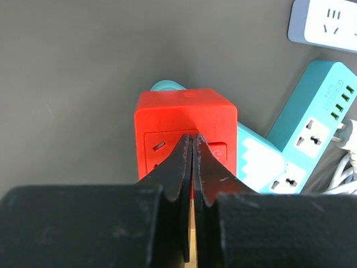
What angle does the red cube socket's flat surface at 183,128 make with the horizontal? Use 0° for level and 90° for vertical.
9°.
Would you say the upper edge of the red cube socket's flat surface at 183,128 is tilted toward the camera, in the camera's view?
Yep.
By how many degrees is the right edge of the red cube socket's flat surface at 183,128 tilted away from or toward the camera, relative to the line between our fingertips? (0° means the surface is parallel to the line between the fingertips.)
Away by 11°.
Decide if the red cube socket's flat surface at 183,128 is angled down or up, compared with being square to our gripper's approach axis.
Up.
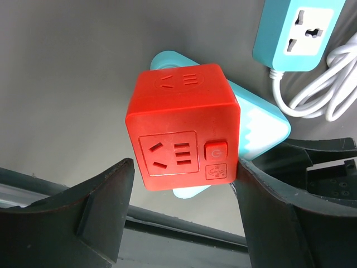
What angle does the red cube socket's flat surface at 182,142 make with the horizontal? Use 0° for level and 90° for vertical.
12°.
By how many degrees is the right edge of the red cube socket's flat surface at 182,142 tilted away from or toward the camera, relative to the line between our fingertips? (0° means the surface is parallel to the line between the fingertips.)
Away by 4°.
